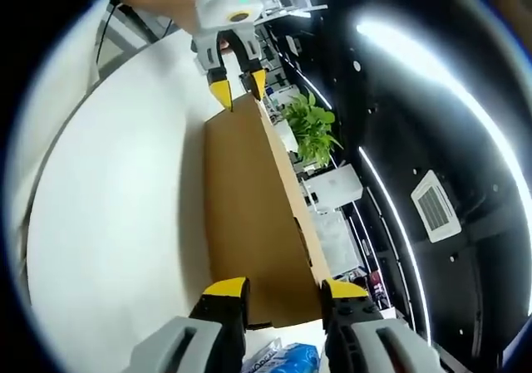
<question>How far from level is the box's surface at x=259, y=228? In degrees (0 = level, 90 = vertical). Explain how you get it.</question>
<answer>Normal (right, down, forward): (-0.46, -0.40, -0.79)
Up: (0.89, -0.39, -0.26)
Result: 87 degrees.</answer>
